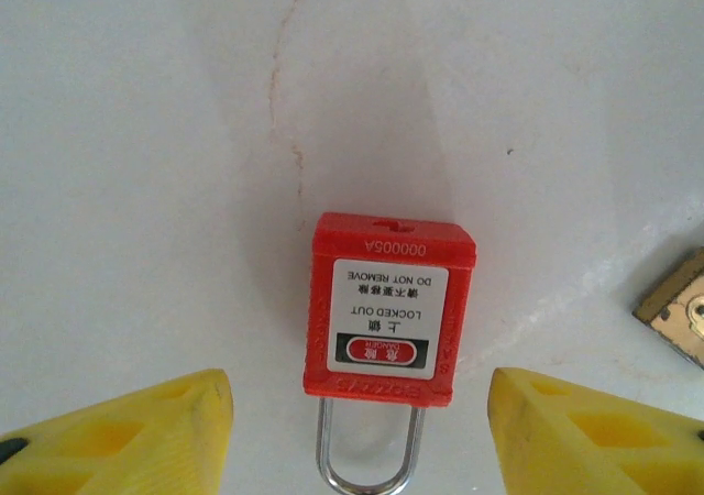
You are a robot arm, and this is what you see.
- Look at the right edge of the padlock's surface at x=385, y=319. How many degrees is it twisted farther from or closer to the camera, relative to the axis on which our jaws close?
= 0 deg.
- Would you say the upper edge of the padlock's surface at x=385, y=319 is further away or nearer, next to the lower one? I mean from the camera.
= Nearer.
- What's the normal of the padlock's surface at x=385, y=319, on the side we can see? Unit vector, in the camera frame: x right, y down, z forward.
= x=-0.02, y=0.28, z=-0.96
